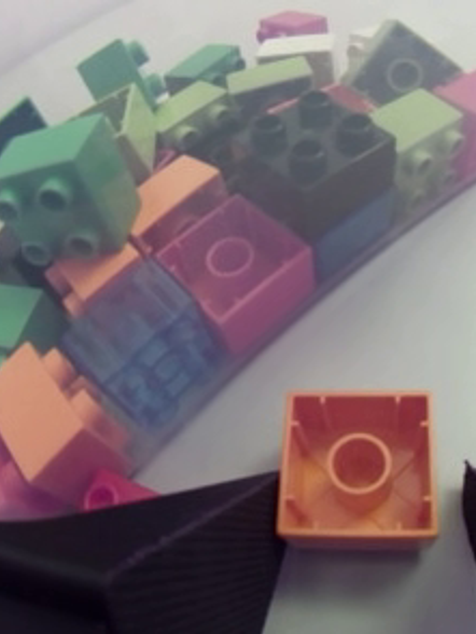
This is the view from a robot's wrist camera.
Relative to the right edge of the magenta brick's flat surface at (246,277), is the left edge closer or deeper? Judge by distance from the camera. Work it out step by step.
Normal (right, down, forward): [0.62, 0.56, -0.55]
Result: closer
